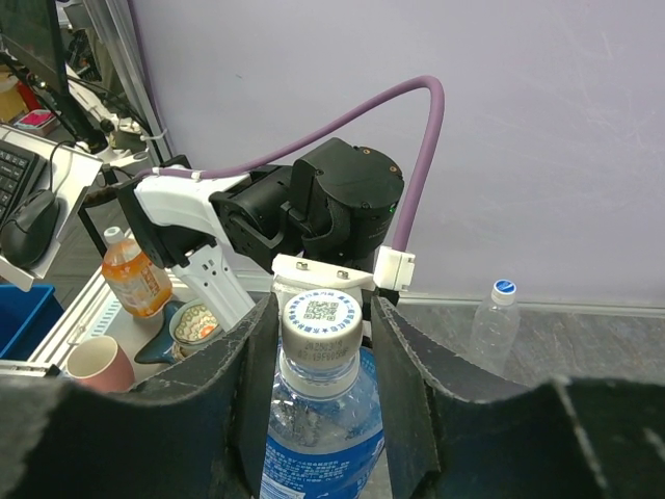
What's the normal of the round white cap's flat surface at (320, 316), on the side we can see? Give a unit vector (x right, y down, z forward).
[-0.02, -0.80, -0.60]
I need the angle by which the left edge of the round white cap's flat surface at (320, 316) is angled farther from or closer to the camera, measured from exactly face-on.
3 degrees farther from the camera
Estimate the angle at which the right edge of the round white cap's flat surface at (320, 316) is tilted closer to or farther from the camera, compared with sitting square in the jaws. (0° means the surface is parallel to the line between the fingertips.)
1 degree closer to the camera
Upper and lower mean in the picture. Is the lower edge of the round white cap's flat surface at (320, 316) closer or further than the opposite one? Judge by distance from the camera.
closer
